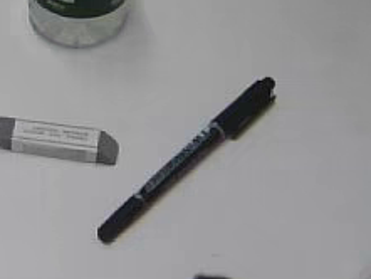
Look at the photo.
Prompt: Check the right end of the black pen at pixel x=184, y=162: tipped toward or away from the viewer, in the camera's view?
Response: away from the viewer

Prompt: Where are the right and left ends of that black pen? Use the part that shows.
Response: x=275, y=82 and x=98, y=238

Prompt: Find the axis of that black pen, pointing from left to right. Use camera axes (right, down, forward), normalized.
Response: [0.61, -0.56, 0.56]

